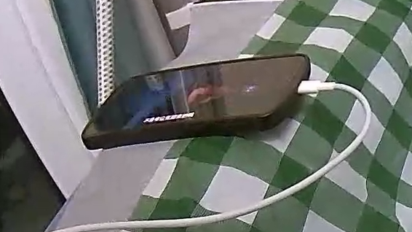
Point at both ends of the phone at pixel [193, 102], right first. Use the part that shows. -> [309, 86] and [80, 126]
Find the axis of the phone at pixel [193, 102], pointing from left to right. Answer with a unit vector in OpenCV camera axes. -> [0.90, -0.09, -0.43]
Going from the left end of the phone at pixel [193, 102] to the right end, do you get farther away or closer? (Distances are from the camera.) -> closer
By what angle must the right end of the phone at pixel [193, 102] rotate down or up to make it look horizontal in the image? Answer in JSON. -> {"turn": "down", "degrees": 10}
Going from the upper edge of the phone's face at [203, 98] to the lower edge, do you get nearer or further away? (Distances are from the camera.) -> nearer
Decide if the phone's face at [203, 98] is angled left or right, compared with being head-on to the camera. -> left
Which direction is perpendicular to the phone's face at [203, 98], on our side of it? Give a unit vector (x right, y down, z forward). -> [-0.32, -0.82, -0.49]
